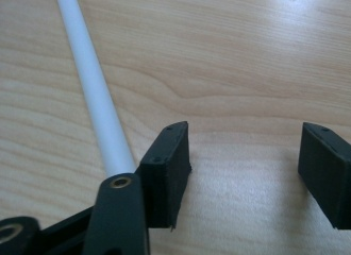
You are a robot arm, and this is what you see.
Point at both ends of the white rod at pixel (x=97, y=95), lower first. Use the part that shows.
(x=122, y=175) and (x=68, y=0)
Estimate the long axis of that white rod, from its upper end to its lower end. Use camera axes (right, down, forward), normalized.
x=0.36, y=0.78, z=-0.51
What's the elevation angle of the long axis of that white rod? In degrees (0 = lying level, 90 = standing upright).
0°
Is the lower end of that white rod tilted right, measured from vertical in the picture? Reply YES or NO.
YES
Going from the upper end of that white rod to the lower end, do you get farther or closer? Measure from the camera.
Closer
